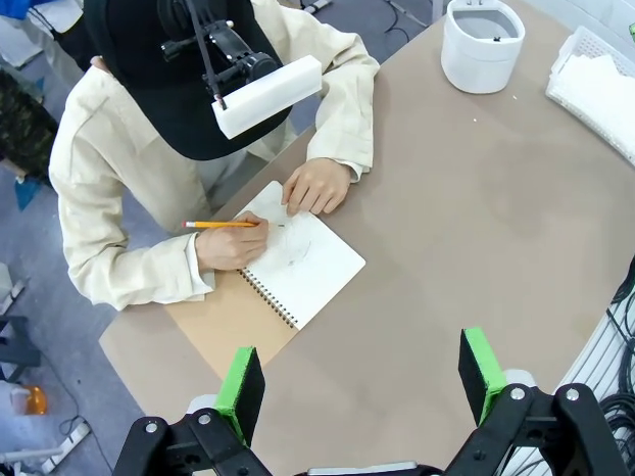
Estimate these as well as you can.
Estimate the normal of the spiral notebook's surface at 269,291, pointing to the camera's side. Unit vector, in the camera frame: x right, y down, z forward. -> [-0.16, -0.30, -0.94]
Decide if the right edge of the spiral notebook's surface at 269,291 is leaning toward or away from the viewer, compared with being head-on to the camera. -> toward
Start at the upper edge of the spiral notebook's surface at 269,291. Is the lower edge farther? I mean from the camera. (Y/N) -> N
